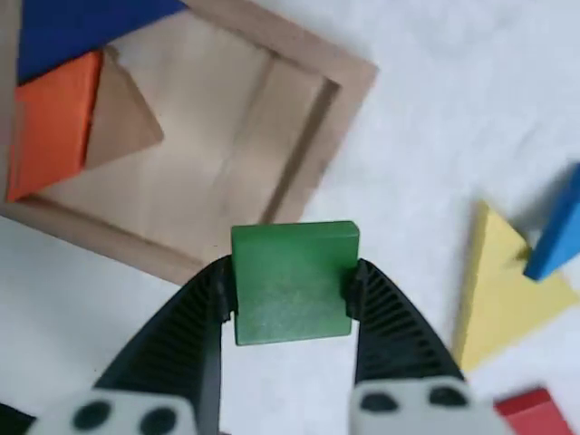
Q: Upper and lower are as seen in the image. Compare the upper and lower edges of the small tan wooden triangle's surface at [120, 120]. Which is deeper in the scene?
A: lower
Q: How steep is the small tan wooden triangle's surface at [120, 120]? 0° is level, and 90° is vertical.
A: 1 degree
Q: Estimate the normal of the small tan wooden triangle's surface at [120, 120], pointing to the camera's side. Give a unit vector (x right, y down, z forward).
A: (-0.06, 0.48, -0.87)
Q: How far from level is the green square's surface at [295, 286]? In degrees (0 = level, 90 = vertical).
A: 14 degrees
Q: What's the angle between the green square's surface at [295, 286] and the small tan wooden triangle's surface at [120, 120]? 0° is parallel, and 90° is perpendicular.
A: 14 degrees
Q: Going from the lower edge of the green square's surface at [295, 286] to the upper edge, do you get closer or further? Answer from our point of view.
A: closer
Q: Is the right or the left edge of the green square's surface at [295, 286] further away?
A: right
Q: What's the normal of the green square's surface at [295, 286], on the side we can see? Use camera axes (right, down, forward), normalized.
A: (0.14, 0.36, -0.92)
